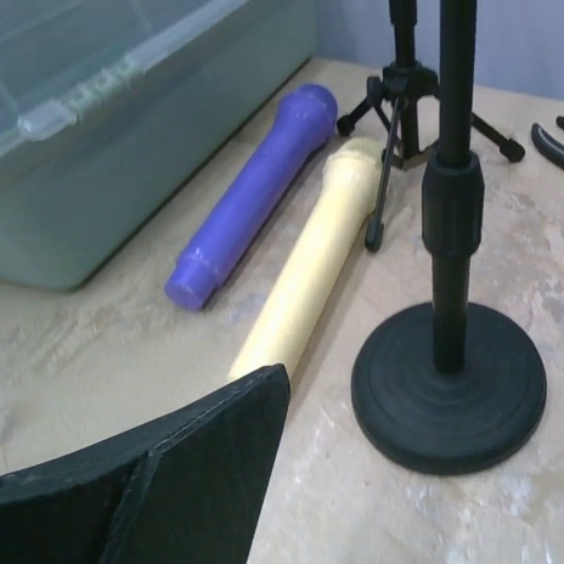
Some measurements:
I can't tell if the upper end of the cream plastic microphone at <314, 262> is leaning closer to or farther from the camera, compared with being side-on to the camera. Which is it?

farther

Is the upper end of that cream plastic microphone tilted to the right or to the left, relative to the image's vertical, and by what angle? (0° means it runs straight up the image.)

25 deg right

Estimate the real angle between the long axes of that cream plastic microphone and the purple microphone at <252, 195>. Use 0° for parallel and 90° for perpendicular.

2 deg

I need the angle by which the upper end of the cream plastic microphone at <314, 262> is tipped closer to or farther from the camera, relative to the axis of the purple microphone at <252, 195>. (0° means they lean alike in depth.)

1 deg closer

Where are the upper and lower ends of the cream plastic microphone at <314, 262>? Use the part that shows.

<373, 139> and <254, 389>

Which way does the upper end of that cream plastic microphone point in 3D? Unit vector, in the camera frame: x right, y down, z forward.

[0.37, -0.76, 0.53]

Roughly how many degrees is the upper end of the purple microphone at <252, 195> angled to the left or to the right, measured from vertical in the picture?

35 deg right

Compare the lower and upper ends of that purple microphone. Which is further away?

upper

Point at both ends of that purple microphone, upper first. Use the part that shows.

<326, 89> and <177, 304>

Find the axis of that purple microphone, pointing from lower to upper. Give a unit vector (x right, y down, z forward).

[0.39, -0.74, 0.55]

